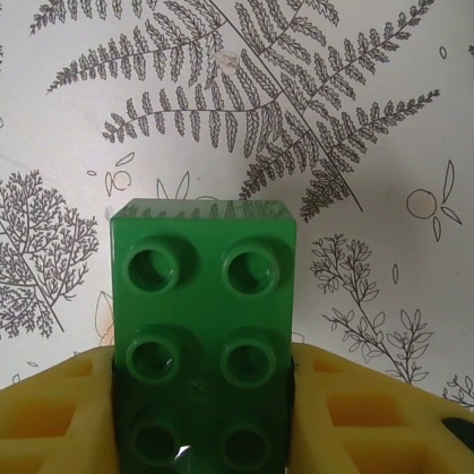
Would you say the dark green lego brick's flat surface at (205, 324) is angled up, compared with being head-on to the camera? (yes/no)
no
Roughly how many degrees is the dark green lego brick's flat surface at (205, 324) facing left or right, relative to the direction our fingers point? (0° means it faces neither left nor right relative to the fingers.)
3° left
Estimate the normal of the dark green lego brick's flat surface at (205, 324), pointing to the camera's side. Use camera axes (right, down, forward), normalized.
(0.05, 0.19, -0.98)
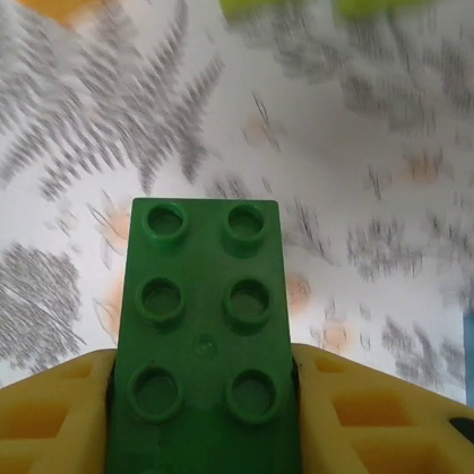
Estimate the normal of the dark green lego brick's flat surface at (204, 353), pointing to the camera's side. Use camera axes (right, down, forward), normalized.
(0.06, -0.38, -0.92)
